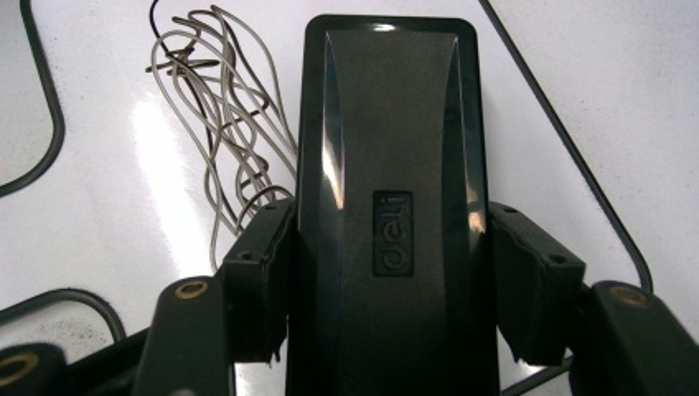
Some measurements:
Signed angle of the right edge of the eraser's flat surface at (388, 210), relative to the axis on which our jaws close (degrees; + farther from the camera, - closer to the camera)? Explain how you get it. Normal (right, down, forward): (-0.01, -0.21, -0.98)
Line between the fingertips: (1.00, 0.01, 0.01)
Result: -1
